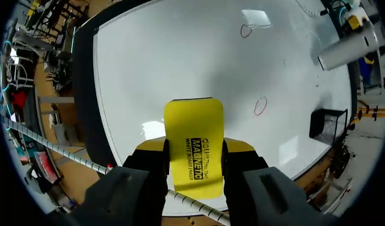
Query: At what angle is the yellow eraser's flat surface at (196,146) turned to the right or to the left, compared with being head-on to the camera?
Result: 0°
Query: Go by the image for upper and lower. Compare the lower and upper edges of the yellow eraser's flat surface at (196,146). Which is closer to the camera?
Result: upper
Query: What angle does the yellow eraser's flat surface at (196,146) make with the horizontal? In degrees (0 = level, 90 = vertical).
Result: 2°
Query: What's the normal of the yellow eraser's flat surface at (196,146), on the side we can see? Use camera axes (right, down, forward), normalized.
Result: [-0.03, 0.12, -0.99]
